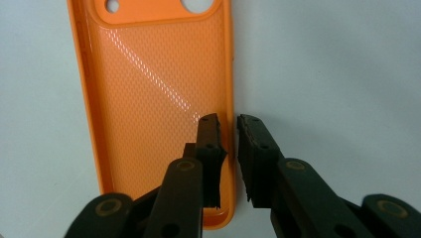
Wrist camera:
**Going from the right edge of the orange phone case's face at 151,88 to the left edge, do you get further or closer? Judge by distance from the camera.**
Further

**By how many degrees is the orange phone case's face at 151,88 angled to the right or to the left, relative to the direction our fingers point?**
7 deg left

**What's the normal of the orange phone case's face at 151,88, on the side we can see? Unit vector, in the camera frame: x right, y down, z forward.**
[-0.12, 0.22, -0.97]

